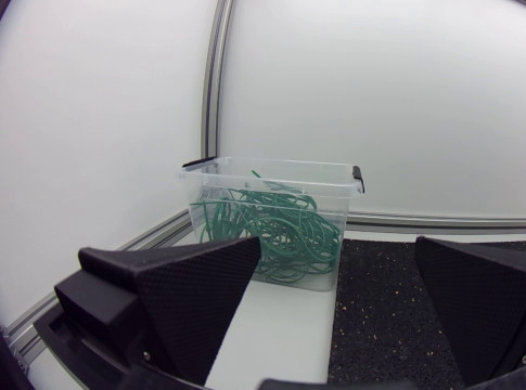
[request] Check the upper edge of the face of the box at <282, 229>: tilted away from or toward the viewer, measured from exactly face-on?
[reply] toward the viewer
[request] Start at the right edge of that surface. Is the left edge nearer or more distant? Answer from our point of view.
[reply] more distant
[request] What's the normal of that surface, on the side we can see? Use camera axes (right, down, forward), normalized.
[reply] x=-0.37, y=0.37, z=-0.85
